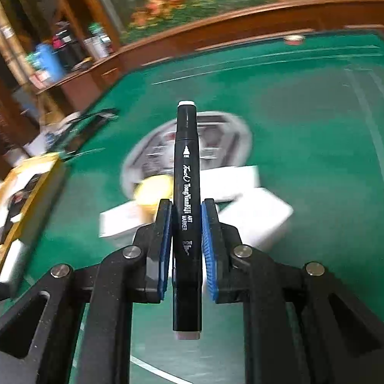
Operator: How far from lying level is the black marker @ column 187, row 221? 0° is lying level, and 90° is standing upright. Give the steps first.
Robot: Ends: upper column 186, row 100; lower column 189, row 339
Axis, lower to upper (right, down, forward): [-0.02, -0.90, 0.45]
Up: [-0.35, -0.60, -0.72]
Result: 13 deg
